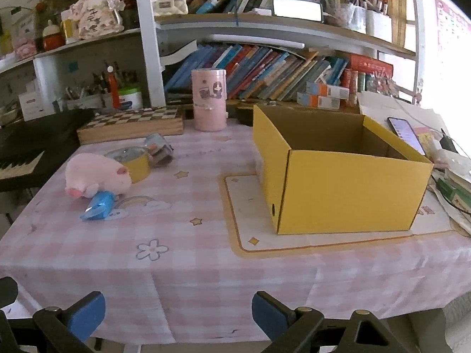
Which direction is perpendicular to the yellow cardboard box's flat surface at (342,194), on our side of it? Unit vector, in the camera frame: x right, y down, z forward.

[0.10, 0.48, -0.87]

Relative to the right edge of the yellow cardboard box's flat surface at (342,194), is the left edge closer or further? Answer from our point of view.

closer

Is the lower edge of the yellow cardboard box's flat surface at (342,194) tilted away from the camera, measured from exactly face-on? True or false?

true

